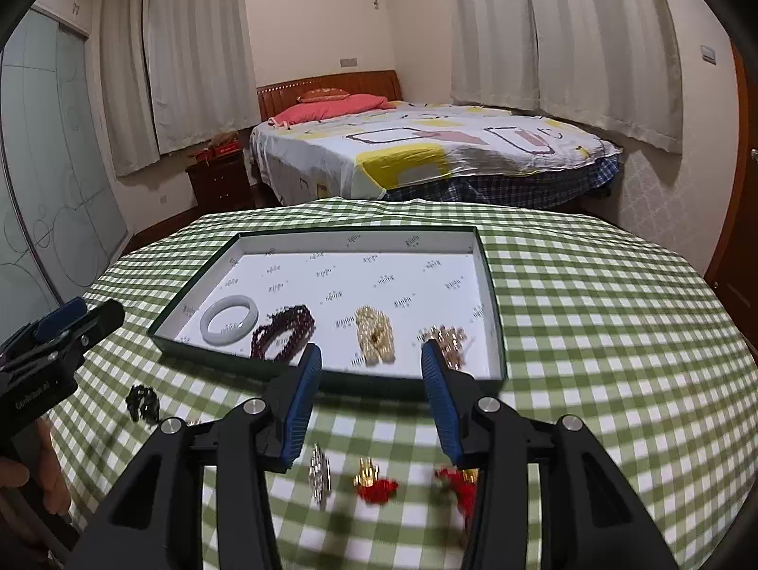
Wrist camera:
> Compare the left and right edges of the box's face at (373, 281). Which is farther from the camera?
The left edge
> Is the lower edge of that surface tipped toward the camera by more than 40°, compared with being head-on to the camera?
Yes
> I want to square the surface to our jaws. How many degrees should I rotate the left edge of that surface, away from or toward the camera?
Turn it 7° toward the camera
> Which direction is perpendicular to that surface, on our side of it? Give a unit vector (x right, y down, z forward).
x=-0.09, y=-0.79, z=-0.61
